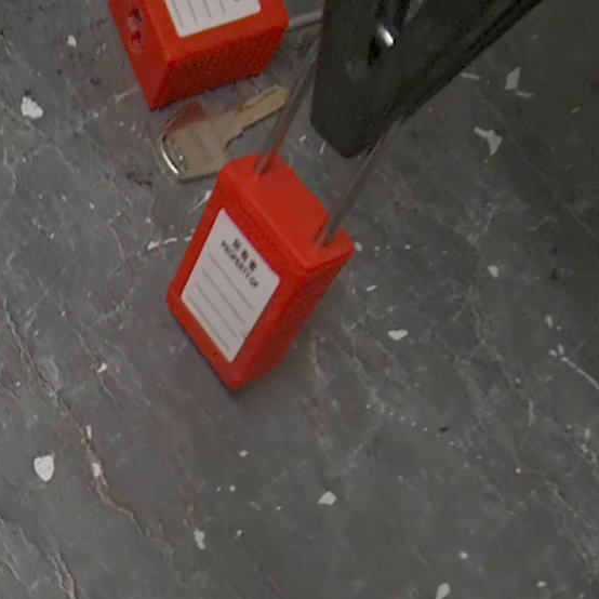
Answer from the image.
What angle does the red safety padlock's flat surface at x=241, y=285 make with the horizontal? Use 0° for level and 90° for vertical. 81°.
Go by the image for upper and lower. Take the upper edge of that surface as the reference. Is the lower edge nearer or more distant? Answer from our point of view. More distant.
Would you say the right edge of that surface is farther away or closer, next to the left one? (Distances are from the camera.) Closer.
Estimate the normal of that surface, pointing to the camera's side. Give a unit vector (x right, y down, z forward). x=-0.61, y=0.30, z=-0.73
